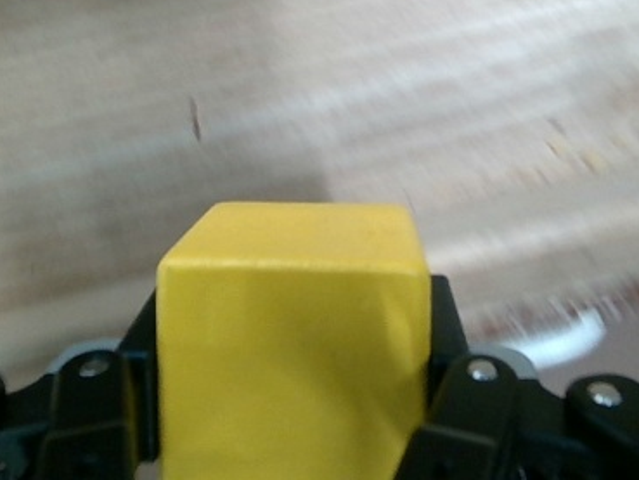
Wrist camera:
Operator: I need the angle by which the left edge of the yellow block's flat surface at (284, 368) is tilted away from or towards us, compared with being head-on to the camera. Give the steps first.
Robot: Normal (right, down, forward): x=-0.06, y=0.27, z=-0.96
Result: 7° away from us
